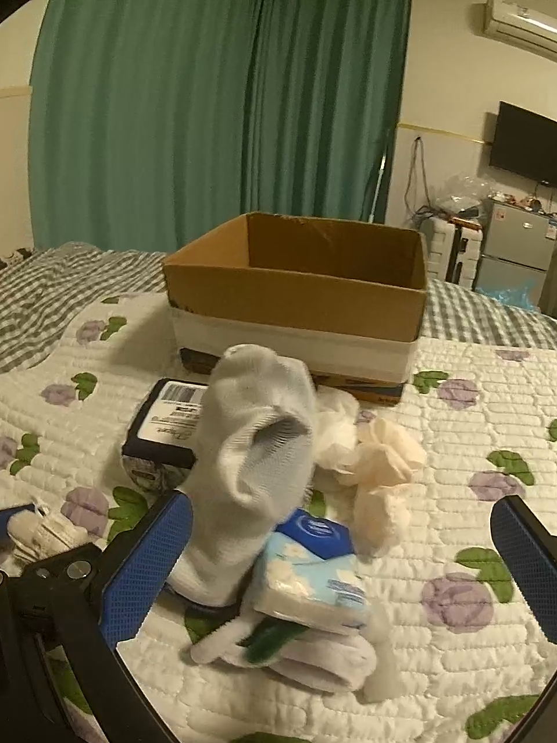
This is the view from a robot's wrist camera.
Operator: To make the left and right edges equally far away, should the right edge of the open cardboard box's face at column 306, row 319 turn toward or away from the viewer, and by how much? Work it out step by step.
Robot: Normal (right, down, forward): [-0.27, 0.59, -0.76]
Result: Turn it away from the viewer by 14°
